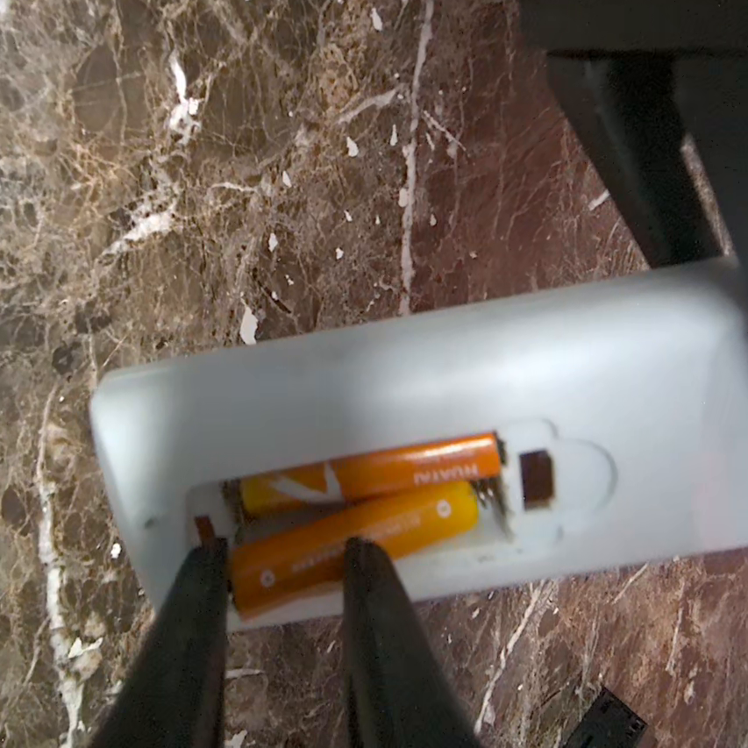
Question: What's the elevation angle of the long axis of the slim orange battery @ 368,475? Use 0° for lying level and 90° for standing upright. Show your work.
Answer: Ends: right 500,451; left 240,499
Axis, left to right (right, down, forward): (0.98, -0.20, 0.01)
Up: (0.53, 0.29, -0.80)
Result: 27 degrees.

